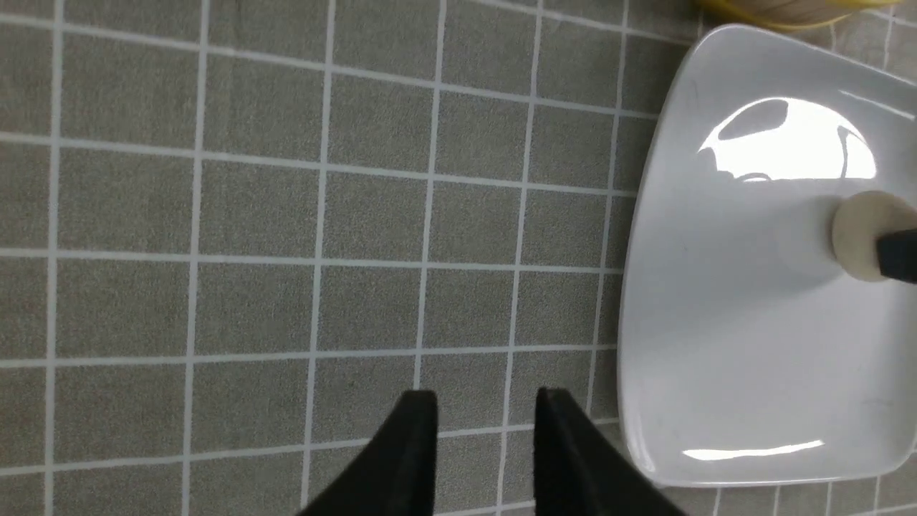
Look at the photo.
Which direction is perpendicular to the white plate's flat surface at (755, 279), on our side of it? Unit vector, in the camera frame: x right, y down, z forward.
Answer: [0.42, 0.09, -0.91]
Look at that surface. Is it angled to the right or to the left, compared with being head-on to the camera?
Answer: To the right
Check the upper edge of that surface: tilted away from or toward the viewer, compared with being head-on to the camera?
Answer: Toward the viewer
